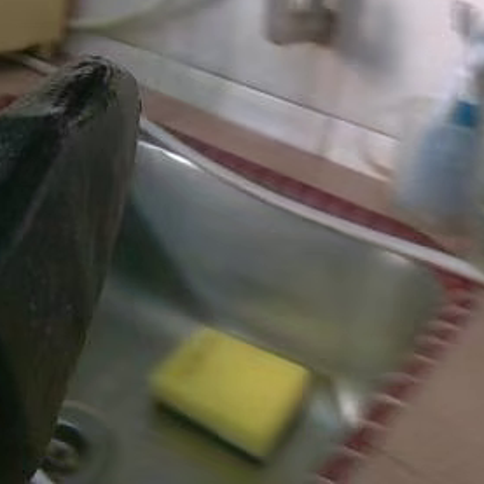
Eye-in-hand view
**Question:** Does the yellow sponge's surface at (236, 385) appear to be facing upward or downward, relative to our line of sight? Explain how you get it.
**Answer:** Normal (right, down, forward): x=0.05, y=-0.78, z=-0.63
Result: upward

